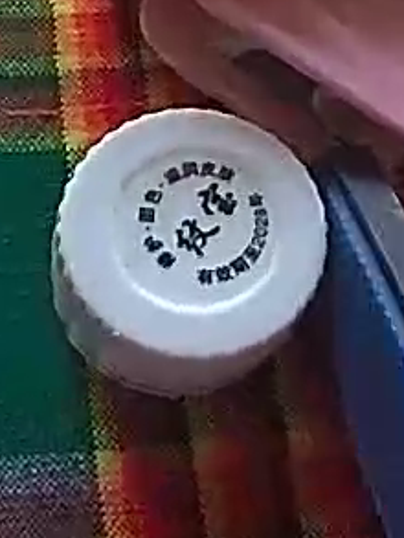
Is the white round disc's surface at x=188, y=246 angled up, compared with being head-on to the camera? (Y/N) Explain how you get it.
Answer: Normal (right, down, forward): x=0.06, y=-0.32, z=-0.95
Result: Y
